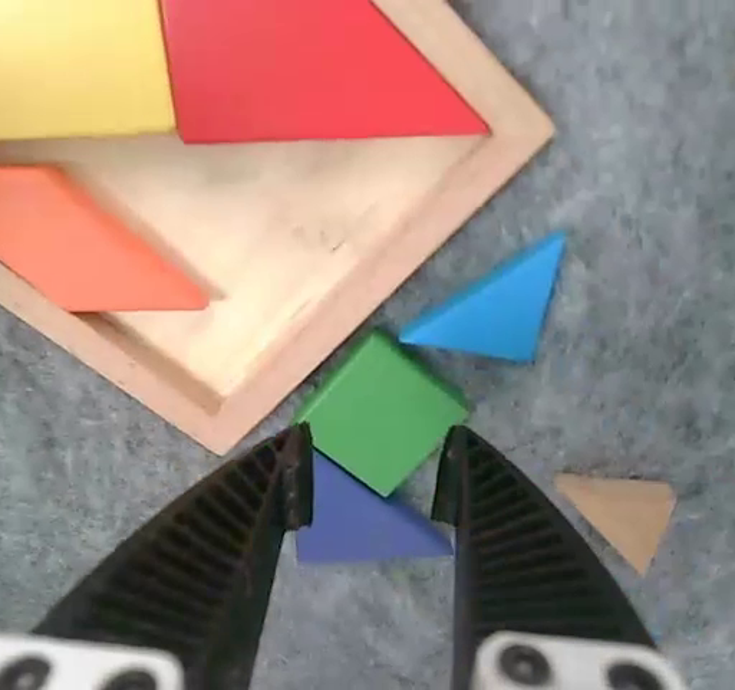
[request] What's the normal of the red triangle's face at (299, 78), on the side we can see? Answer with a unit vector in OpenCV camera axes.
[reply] [0.06, 0.41, -0.91]
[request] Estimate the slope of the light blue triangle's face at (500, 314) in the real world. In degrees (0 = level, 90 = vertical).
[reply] 4°.
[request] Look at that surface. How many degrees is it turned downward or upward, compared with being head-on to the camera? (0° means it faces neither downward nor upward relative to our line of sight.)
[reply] Downward by 20°.
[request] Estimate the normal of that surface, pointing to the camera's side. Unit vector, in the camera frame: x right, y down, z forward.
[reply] [0.00, 0.38, -0.92]
